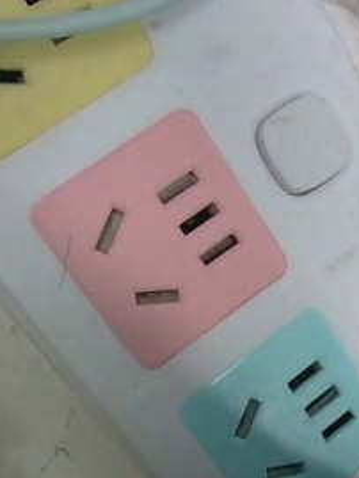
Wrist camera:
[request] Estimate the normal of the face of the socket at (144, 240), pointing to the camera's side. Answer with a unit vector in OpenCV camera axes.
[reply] (0.17, -0.05, -0.98)
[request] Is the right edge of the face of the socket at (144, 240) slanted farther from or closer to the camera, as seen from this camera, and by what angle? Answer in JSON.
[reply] {"direction": "farther", "degrees": 7}
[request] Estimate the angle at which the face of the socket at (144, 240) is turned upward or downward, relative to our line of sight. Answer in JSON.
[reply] {"direction": "up", "degrees": 3}
